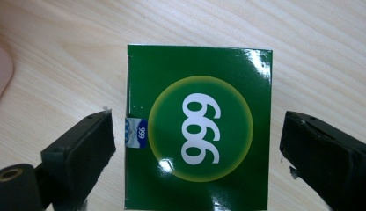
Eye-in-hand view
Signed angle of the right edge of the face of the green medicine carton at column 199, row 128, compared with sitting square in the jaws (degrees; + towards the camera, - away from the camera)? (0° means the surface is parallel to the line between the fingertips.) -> 0
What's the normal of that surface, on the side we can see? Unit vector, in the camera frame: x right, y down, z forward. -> x=0.03, y=0.02, z=-1.00
